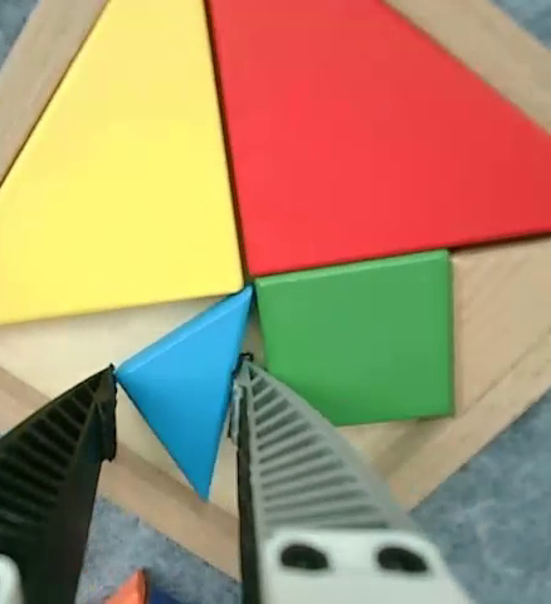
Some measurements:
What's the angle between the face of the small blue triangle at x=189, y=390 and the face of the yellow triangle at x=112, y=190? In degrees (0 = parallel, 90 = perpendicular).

2°.

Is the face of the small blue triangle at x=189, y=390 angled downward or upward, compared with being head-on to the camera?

Downward.

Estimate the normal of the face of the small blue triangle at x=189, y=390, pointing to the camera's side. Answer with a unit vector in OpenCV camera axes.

[0.08, 0.31, -0.95]

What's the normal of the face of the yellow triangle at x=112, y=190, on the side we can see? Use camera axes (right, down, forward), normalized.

[0.11, 0.29, -0.95]

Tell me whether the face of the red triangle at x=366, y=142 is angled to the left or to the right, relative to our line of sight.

To the right.

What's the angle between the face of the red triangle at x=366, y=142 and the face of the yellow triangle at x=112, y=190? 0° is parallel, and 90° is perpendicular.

1°.

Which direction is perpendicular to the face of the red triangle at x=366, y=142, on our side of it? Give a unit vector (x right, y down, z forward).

[0.14, 0.29, -0.95]

